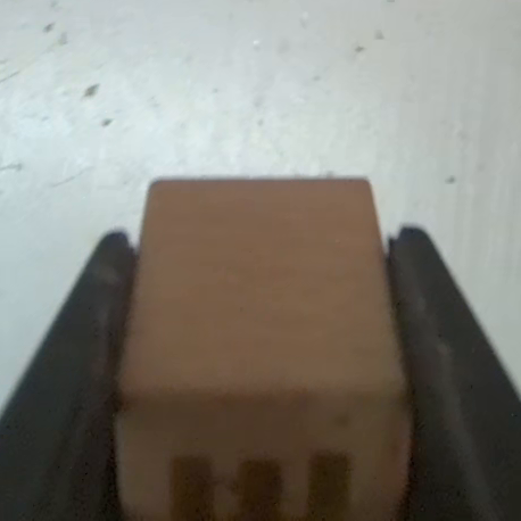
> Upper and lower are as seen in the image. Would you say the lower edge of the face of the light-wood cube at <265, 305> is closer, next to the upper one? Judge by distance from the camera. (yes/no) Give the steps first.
Normal (right, down, forward): (-0.03, -0.68, -0.74)
Result: yes
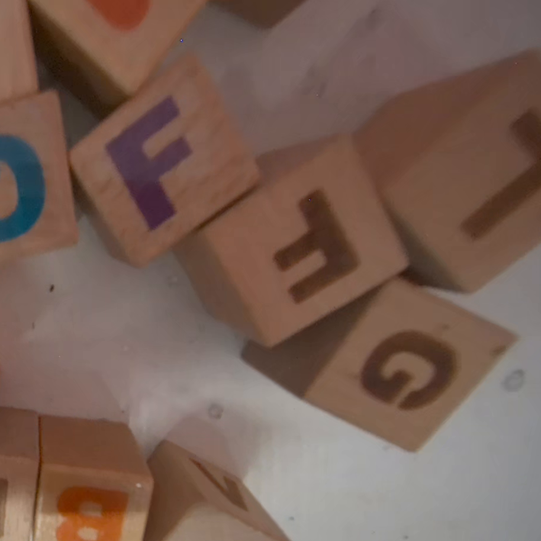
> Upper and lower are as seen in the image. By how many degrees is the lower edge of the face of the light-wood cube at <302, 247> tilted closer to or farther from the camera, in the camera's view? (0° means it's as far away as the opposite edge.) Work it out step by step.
Normal (right, down, forward): (0.46, 0.12, -0.88)
Result: farther by 6°
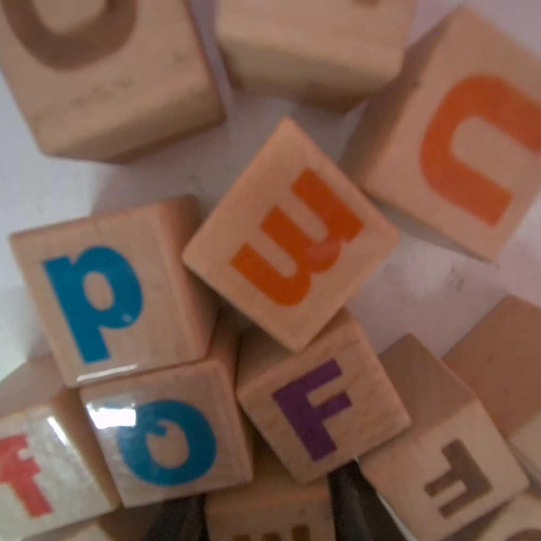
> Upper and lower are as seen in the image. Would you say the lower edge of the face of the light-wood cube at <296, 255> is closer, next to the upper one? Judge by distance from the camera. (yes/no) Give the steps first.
Normal (right, down, forward): (0.02, 0.25, -0.97)
Result: no
